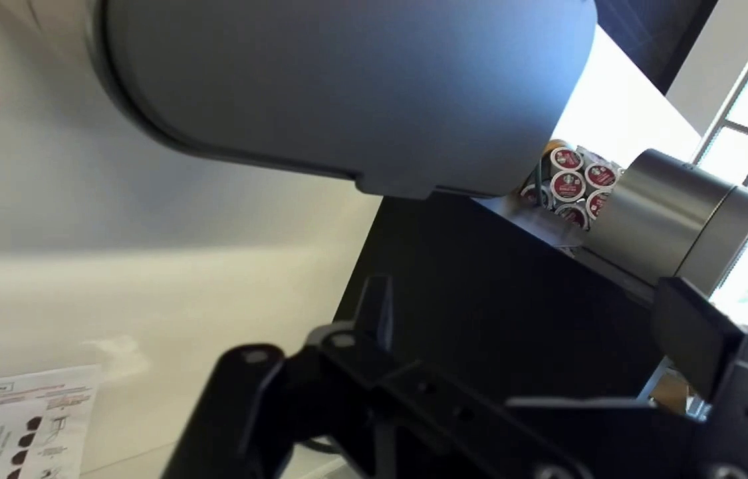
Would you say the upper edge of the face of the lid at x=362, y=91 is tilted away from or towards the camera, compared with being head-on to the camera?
Towards.
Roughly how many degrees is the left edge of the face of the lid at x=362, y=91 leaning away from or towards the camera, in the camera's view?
41° towards.
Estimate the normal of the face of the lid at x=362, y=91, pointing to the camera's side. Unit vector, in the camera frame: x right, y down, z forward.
x=0.65, y=0.47, z=-0.60
